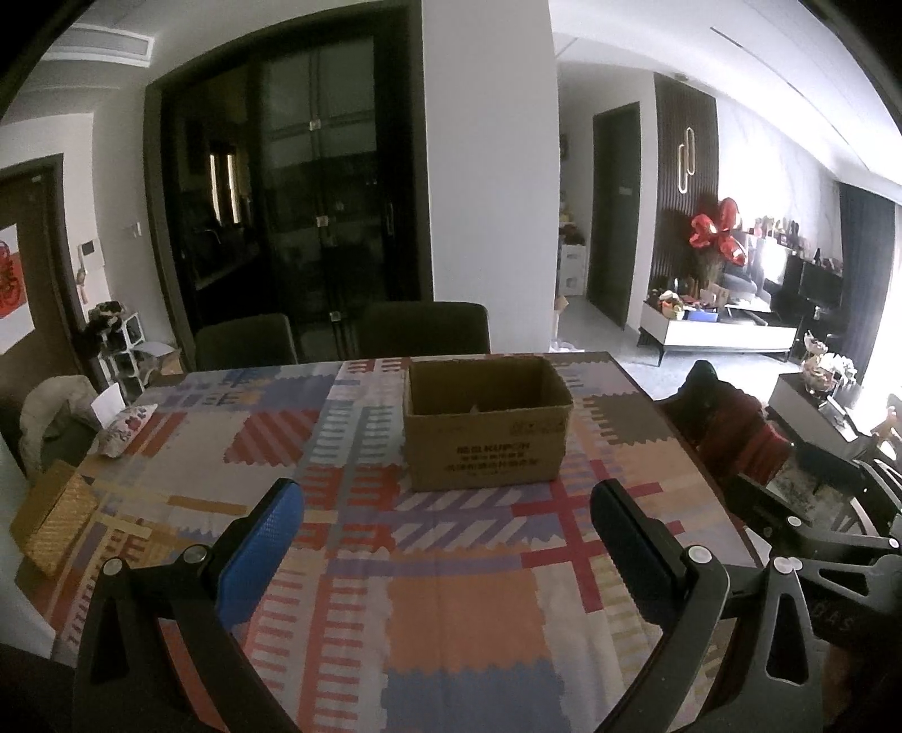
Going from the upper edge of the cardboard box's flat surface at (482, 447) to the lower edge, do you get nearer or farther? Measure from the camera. Farther
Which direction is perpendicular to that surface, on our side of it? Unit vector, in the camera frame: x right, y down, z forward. x=0.05, y=0.49, z=-0.87
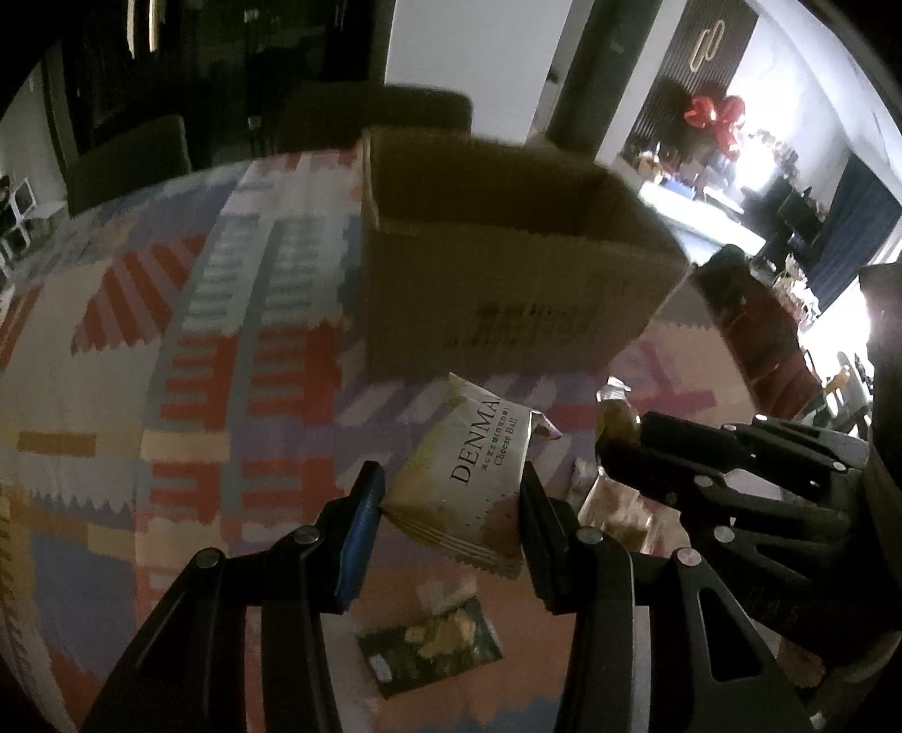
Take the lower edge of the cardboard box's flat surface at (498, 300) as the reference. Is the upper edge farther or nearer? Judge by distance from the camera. Nearer
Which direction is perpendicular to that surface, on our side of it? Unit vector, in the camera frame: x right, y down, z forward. x=0.16, y=0.86, z=-0.49
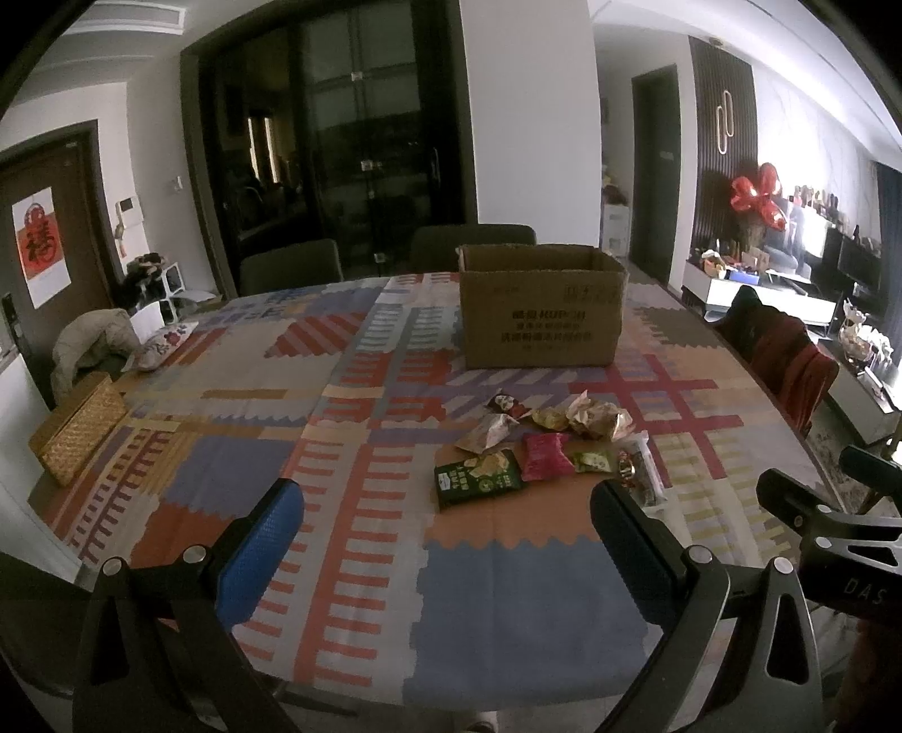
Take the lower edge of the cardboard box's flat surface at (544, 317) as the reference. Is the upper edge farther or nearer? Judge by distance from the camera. Nearer
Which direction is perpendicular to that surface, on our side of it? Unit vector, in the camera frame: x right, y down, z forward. x=-0.05, y=0.57, z=-0.82
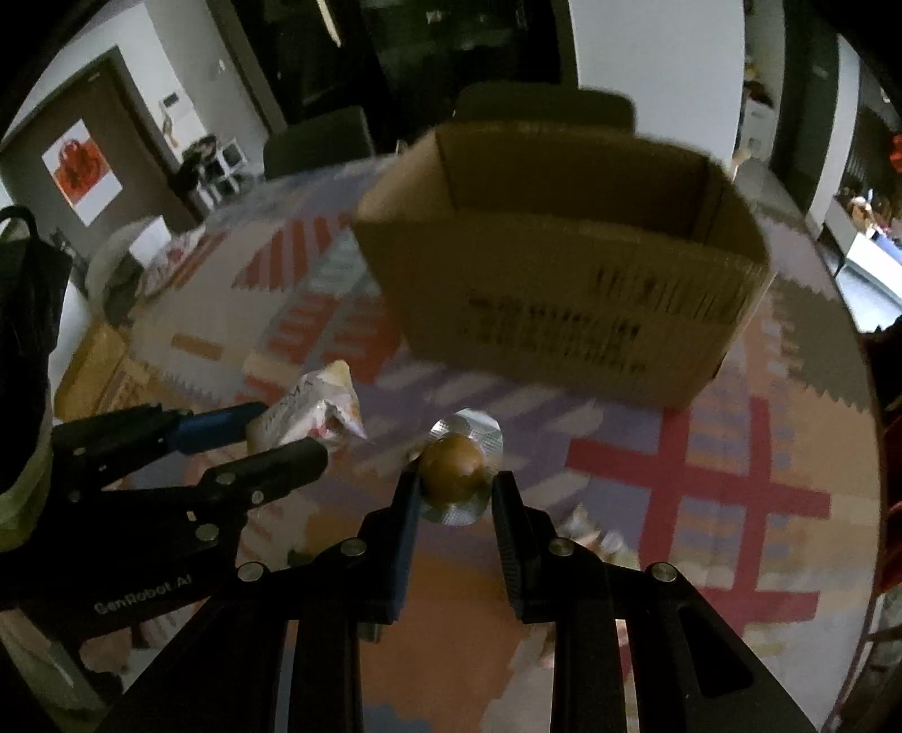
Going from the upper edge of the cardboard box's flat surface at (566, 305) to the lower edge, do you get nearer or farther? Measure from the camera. Farther
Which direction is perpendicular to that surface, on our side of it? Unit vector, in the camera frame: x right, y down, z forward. x=-0.35, y=0.83, z=-0.44
